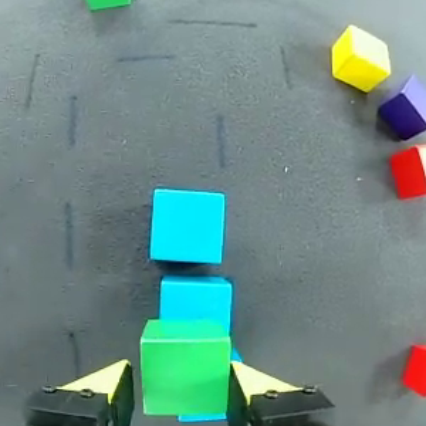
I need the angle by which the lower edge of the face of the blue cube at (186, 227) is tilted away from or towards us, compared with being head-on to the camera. 5° towards.
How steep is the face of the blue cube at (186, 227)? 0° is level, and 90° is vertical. 1°.
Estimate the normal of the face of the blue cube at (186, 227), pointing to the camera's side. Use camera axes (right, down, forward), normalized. [0.15, -0.14, -0.98]
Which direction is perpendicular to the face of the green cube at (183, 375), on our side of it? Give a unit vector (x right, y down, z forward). [0.15, -0.15, -0.98]
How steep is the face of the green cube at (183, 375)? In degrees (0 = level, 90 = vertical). 1°.
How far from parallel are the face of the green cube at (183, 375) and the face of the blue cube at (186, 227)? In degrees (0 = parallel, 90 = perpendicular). 0°.
